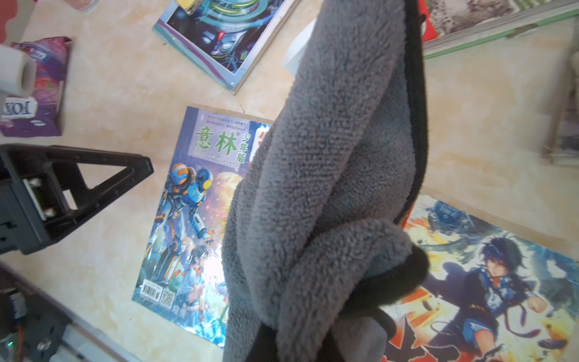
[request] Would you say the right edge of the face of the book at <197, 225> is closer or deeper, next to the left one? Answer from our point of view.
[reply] Closer.
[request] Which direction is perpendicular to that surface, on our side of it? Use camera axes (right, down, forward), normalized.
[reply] (-0.20, -0.11, -0.97)
